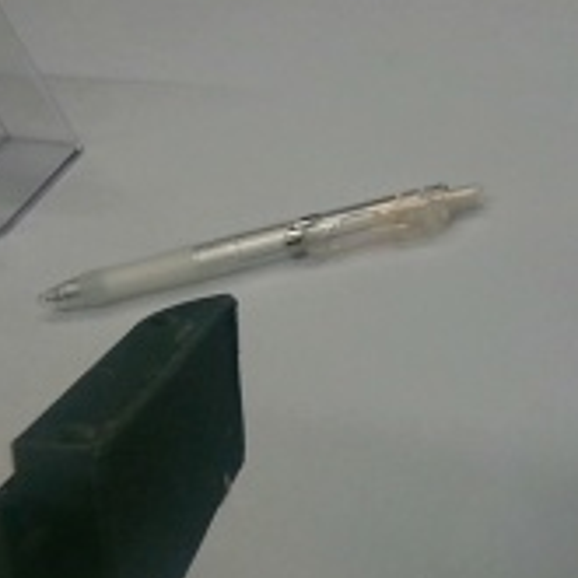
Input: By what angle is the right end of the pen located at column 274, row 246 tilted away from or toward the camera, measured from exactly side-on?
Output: 11° toward the camera
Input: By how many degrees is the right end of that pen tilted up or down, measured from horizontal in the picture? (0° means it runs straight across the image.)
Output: 13° up
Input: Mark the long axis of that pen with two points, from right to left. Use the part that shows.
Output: column 482, row 196 and column 44, row 301
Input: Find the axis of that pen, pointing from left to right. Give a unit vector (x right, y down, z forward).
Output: (0.96, -0.23, -0.18)
